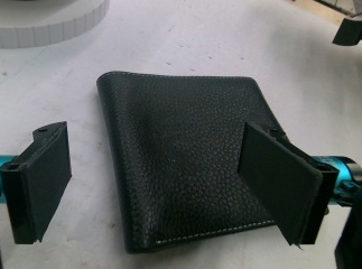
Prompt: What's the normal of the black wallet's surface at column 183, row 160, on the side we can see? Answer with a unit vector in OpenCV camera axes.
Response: [0.40, -0.52, -0.76]

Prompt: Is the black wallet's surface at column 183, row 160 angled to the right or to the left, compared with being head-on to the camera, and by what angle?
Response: 27° to the right

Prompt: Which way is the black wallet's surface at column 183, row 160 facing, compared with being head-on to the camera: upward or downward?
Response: Upward

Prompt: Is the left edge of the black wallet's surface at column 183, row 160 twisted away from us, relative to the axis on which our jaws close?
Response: No

